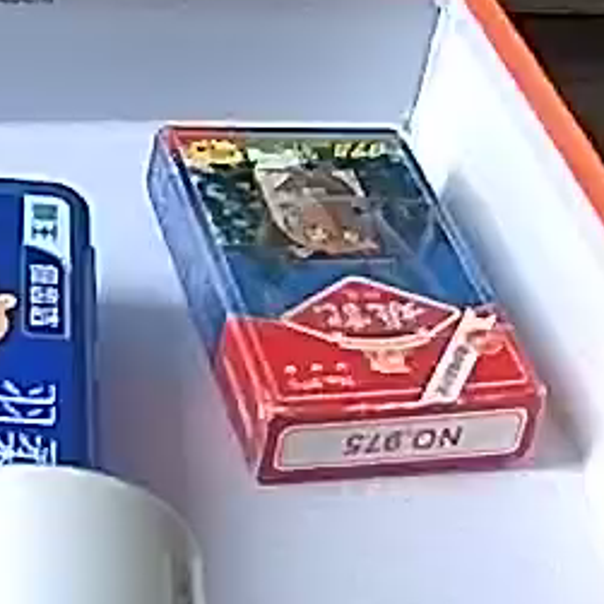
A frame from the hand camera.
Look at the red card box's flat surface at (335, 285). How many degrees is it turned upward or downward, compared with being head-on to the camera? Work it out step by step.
Normal (right, down, forward): (0.20, -0.74, -0.64)
Result: 50 degrees upward
